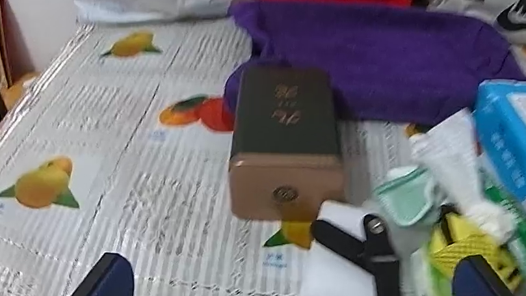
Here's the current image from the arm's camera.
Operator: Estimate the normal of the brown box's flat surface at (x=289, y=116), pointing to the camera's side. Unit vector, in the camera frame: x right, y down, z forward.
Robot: [-0.01, -0.71, -0.70]
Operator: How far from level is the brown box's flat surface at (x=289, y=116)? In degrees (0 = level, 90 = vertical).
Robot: 1 degree
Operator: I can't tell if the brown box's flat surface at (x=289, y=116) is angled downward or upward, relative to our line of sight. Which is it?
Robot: up
